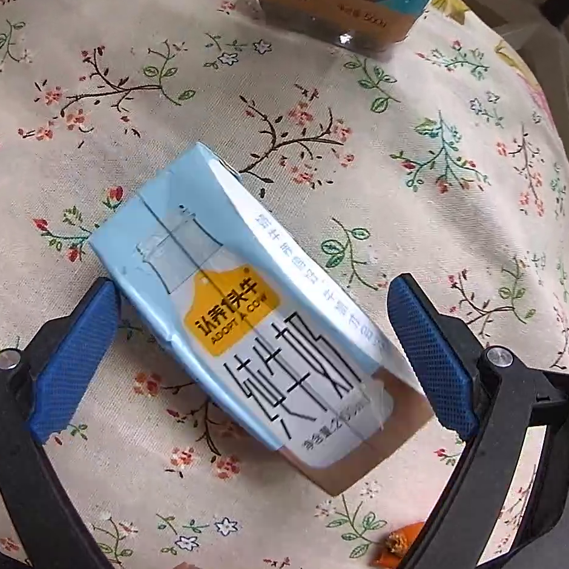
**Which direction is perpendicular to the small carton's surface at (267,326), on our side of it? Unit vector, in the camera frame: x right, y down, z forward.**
x=0.16, y=-0.06, z=-0.98

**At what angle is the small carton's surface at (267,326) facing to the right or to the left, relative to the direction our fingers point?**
To the right by 5 degrees.

